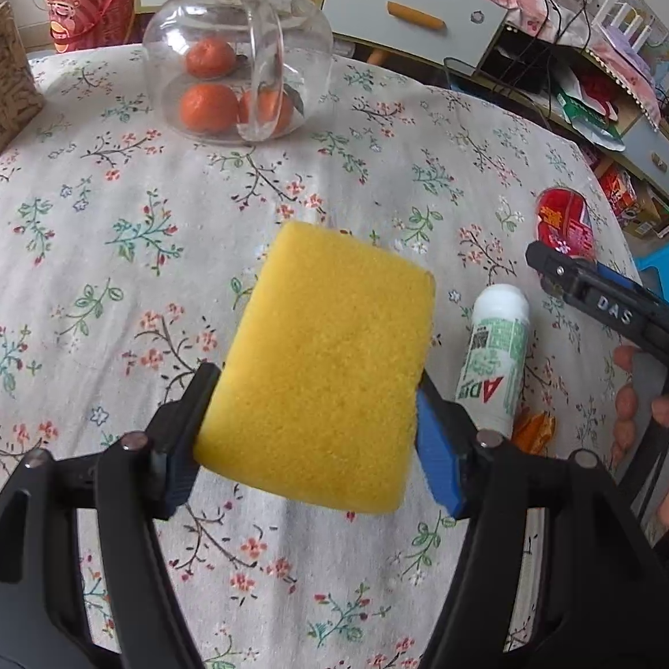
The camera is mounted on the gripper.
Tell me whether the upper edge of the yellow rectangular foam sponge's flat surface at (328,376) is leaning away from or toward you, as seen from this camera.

Away

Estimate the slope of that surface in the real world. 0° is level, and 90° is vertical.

3 deg

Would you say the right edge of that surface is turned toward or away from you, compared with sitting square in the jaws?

Away

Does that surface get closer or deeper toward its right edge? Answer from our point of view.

Deeper

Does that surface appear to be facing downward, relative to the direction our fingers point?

No

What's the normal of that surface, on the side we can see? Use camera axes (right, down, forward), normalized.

(0.29, -0.34, -0.90)

